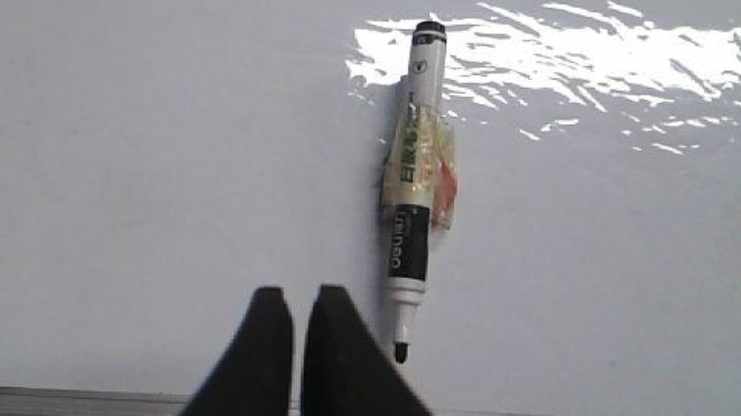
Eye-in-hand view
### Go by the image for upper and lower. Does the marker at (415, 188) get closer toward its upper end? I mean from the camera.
no

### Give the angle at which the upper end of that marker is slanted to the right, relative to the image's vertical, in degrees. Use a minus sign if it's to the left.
4

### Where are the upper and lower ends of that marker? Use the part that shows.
(428, 20) and (402, 363)

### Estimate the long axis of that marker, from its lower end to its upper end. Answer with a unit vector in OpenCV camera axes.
x=0.10, y=-0.97, z=0.22

